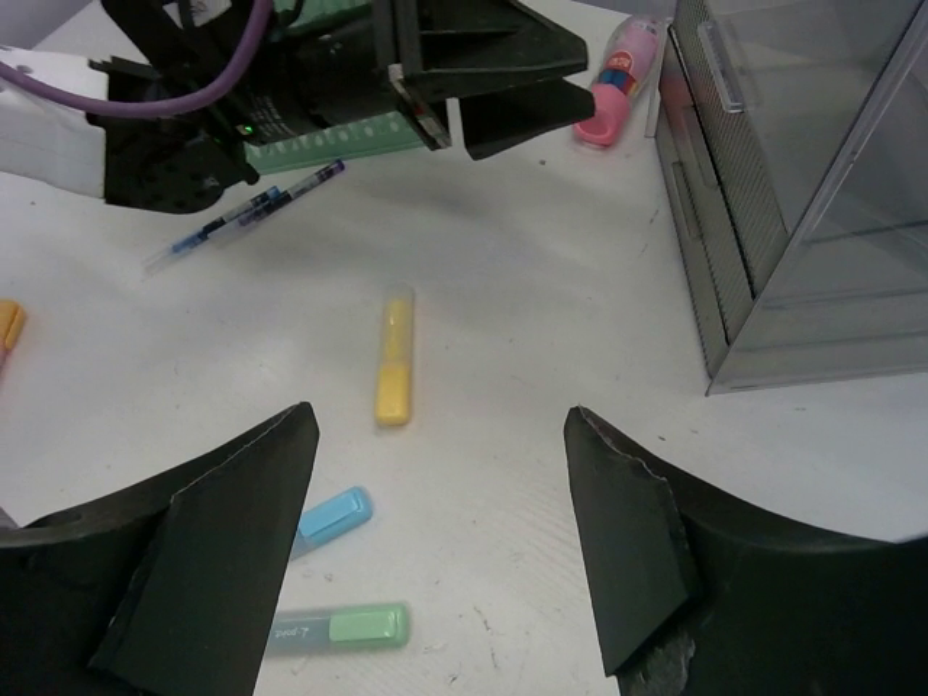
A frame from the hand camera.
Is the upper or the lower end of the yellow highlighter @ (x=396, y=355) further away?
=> Upper.
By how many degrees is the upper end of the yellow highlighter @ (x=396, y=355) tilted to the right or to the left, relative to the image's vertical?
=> Right by 4°.
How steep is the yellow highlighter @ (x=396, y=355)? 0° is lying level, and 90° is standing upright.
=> 4°.
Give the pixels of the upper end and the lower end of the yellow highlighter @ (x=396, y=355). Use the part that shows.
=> (x=401, y=285) and (x=392, y=426)
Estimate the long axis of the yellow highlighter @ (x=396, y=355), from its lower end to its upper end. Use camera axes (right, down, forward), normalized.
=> [-0.01, -0.84, 0.55]
